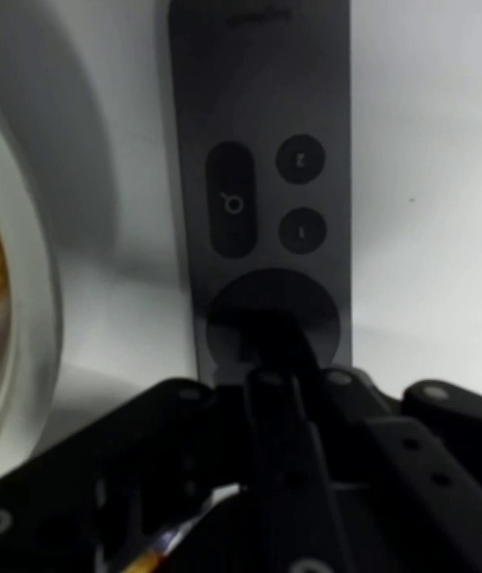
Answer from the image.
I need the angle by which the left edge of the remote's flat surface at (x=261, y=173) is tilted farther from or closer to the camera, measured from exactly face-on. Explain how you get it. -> Normal (right, down, forward): (0.10, 0.27, -0.96)
Result: 8° closer.
